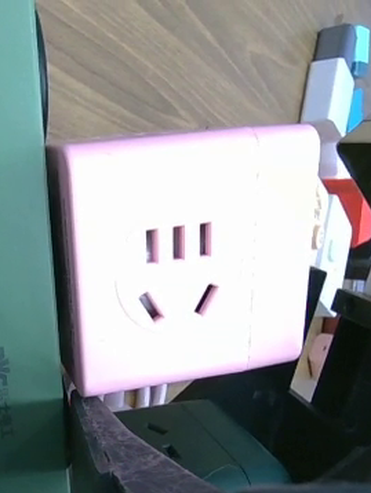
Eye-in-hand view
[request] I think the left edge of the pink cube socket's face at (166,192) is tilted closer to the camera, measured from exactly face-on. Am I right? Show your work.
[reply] Normal (right, down, forward): x=0.42, y=0.15, z=-0.89
Result: Yes
